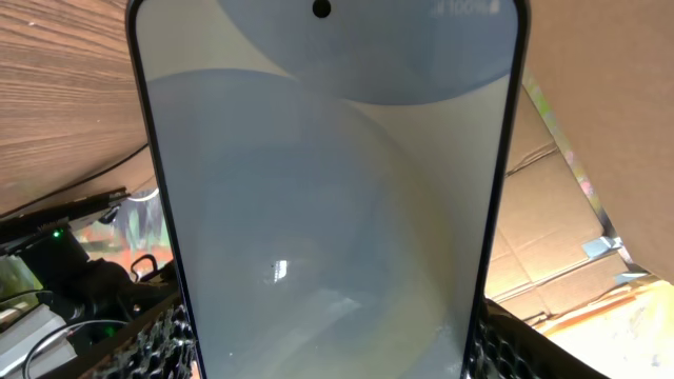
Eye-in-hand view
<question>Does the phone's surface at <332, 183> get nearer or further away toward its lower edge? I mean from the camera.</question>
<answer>Further away</answer>
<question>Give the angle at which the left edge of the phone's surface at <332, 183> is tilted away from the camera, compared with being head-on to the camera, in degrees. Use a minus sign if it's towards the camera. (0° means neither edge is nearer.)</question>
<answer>3</answer>
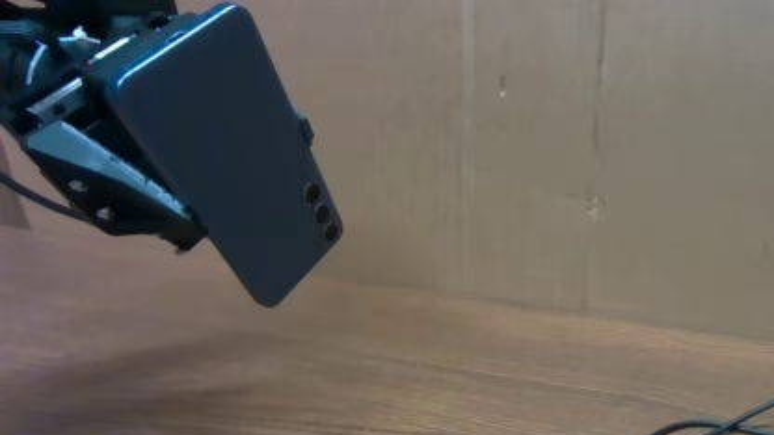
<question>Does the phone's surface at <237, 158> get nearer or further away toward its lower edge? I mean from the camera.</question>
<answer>Further away</answer>
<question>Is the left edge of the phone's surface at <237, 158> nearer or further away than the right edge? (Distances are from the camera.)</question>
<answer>Nearer</answer>
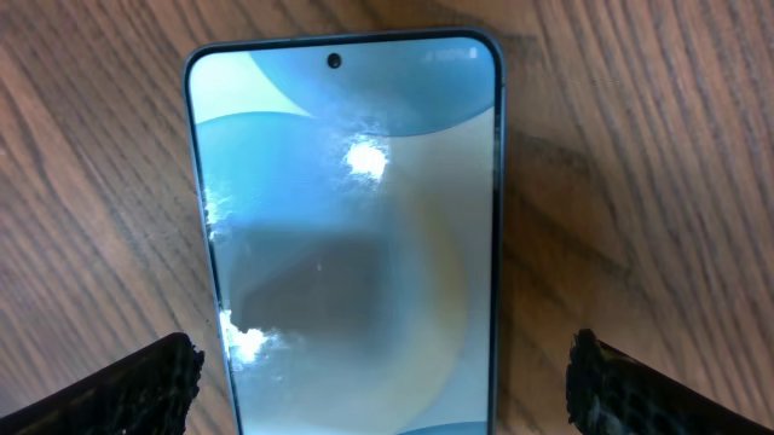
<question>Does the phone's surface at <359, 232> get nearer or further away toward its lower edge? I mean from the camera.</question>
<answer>Further away</answer>
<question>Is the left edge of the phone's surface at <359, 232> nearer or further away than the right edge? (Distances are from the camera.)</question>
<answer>Further away</answer>
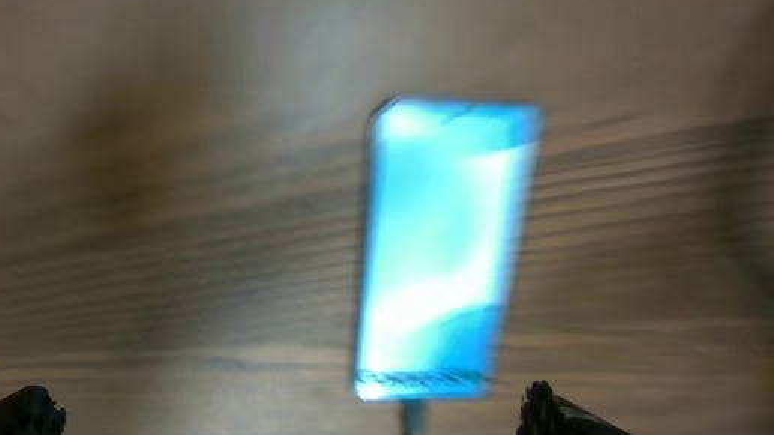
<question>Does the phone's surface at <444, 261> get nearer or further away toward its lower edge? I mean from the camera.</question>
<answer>Further away</answer>
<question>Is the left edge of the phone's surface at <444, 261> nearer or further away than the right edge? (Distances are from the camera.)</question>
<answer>Nearer</answer>
